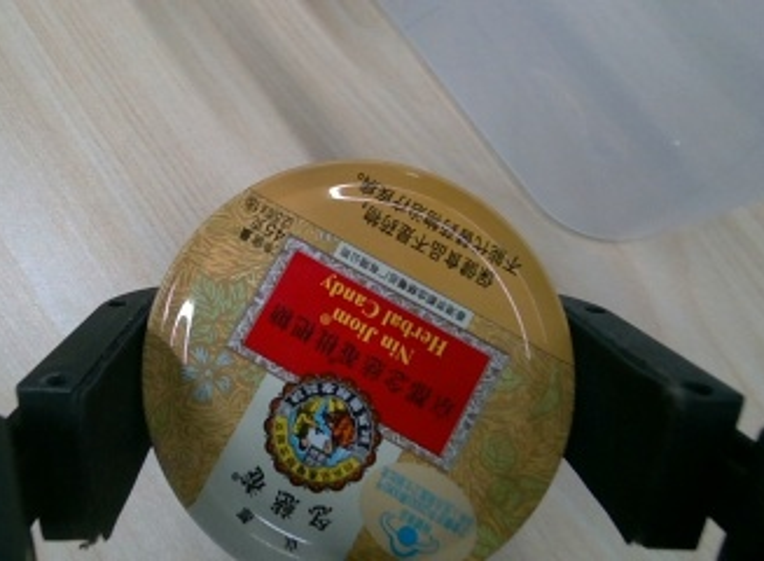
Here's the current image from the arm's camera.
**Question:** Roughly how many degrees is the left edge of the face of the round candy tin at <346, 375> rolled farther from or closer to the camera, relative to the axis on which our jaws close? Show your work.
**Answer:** Normal (right, down, forward): (0.14, -0.05, -0.99)
Line between the fingertips: (0.98, 0.01, 0.17)
Result: farther by 2°

